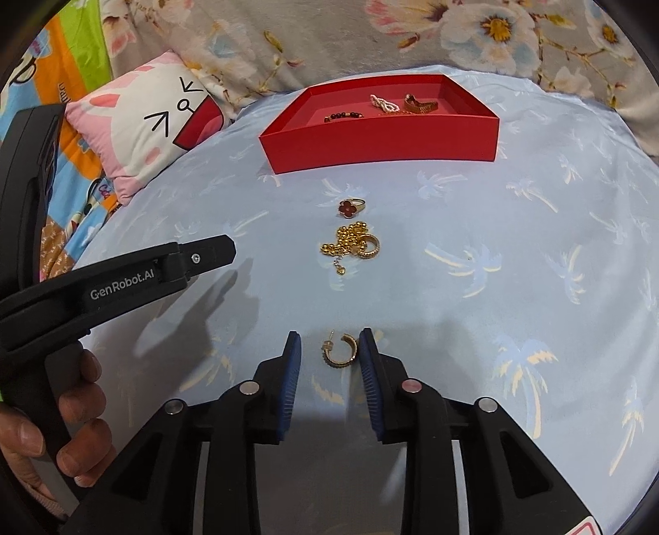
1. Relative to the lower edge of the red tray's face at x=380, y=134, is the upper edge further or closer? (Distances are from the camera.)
closer
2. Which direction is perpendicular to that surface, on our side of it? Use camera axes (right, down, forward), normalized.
x=-0.14, y=0.80, z=-0.58
